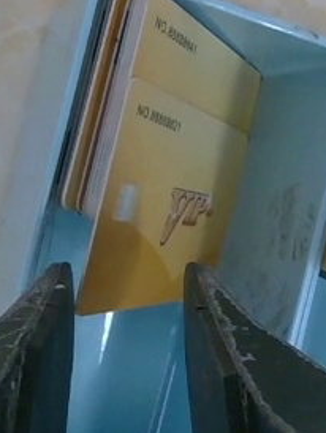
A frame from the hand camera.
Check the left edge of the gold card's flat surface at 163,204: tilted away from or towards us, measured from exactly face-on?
Towards.
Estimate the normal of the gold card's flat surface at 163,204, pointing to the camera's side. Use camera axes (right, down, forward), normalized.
x=0.85, y=0.21, z=-0.48
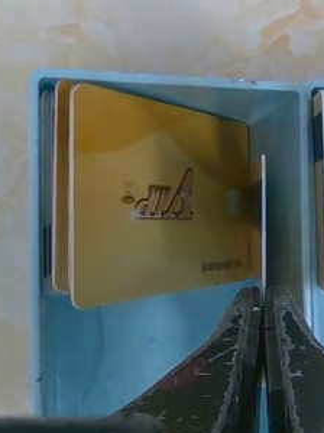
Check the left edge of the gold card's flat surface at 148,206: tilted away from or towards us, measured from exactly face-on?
Towards.
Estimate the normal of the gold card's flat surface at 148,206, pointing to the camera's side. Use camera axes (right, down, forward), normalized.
x=0.70, y=-0.03, z=-0.71
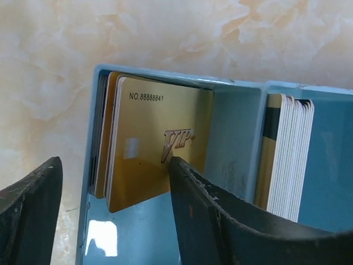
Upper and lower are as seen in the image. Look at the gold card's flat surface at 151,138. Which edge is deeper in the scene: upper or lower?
Lower.
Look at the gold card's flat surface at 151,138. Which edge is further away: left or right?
Right.
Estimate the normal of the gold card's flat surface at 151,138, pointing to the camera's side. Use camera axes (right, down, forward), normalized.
x=0.82, y=0.16, z=-0.55
